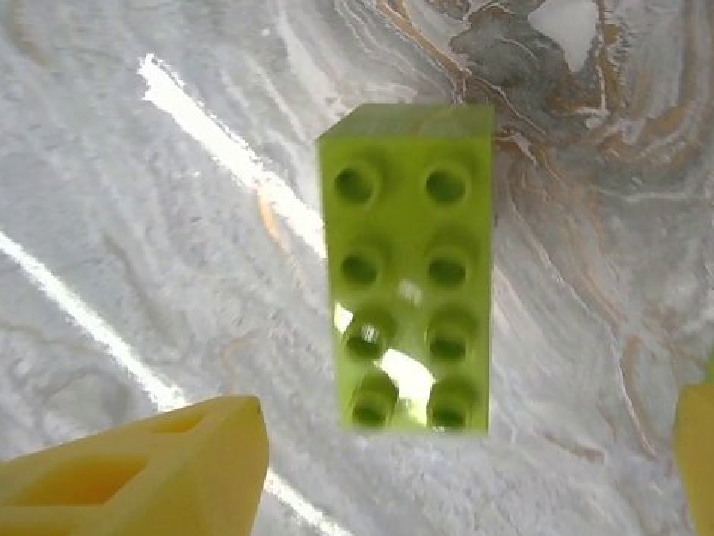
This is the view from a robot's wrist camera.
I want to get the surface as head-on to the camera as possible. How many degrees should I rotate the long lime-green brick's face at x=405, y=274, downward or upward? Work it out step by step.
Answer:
Normal (right, down, forward): [-0.18, 0.41, -0.89]
Result: turn it 25° up
